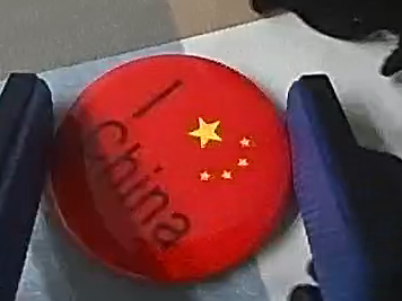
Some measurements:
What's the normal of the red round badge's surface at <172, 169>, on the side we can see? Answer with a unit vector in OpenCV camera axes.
x=-0.03, y=-0.26, z=-0.97
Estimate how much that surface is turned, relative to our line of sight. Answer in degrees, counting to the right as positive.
-4
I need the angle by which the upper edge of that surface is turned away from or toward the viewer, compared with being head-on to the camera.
13° away from the viewer
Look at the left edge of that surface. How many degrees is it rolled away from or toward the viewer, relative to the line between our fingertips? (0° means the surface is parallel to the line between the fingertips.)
5° away from the viewer
